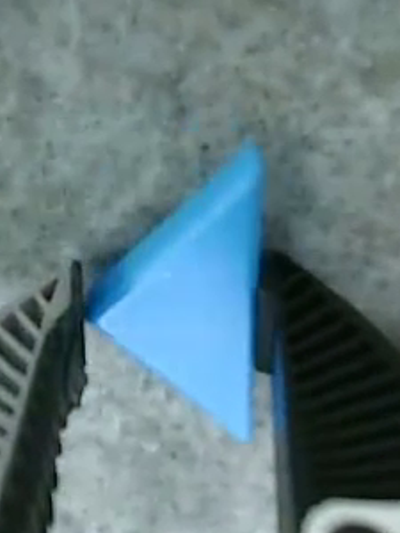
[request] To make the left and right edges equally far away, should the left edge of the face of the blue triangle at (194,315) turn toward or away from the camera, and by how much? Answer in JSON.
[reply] {"turn": "away", "degrees": 6}
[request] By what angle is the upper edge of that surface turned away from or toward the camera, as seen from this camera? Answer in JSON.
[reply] {"direction": "toward", "degrees": 32}
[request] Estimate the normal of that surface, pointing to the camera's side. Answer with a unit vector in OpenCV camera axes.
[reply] [0.09, 0.48, -0.87]
